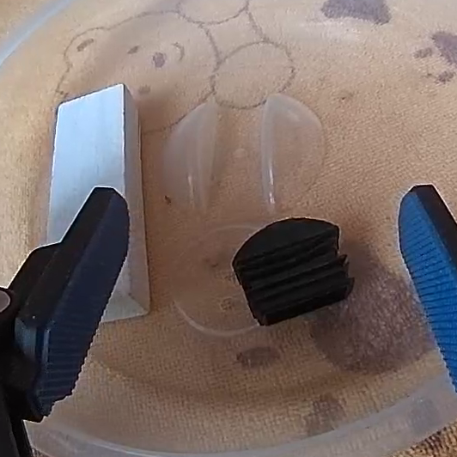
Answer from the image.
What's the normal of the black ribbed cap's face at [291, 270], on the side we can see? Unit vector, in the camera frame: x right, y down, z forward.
[-0.03, 0.01, -1.00]

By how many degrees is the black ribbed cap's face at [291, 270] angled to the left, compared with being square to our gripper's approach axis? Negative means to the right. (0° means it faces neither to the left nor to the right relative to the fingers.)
-2

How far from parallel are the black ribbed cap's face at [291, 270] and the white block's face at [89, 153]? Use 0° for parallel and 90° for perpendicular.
34 degrees.

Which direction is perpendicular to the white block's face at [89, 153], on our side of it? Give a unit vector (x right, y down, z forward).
[-0.29, -0.49, -0.82]

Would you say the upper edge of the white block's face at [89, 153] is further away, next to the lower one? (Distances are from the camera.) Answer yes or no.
Yes.

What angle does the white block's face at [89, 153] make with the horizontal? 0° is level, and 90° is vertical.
2 degrees.

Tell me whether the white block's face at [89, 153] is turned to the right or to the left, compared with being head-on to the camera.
To the left.

